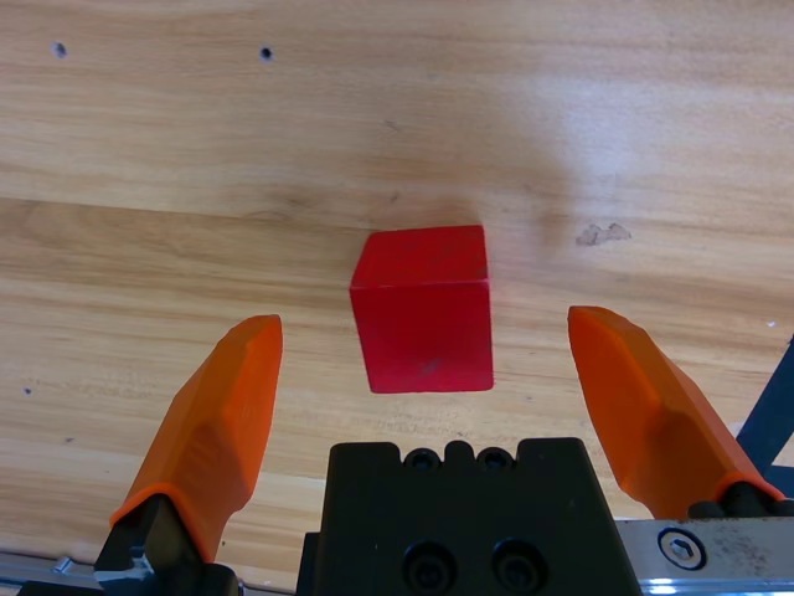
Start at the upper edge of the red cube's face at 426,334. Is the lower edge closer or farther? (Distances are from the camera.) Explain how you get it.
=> Normal (right, down, forward): x=-0.11, y=0.50, z=-0.86
Result: farther
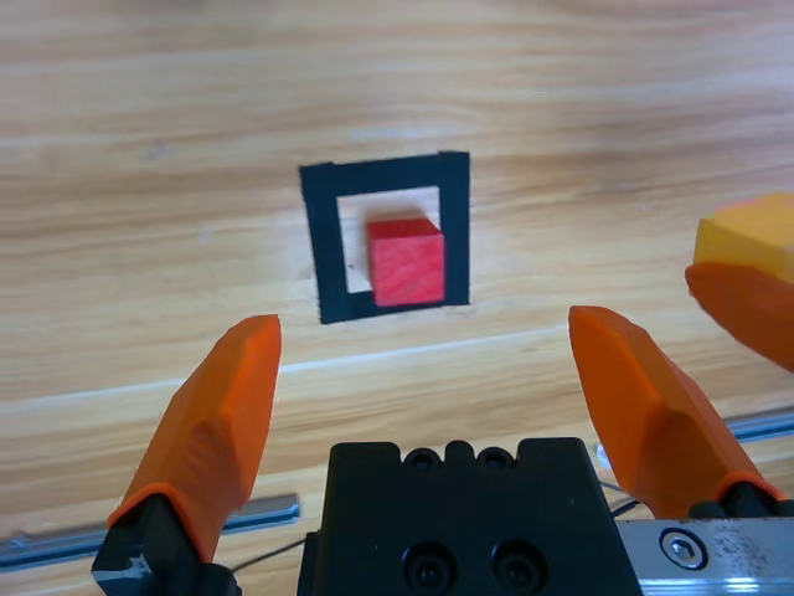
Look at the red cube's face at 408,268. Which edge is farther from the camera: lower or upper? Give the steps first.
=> Normal (right, down, forward): x=0.13, y=0.38, z=-0.92
Result: the lower edge
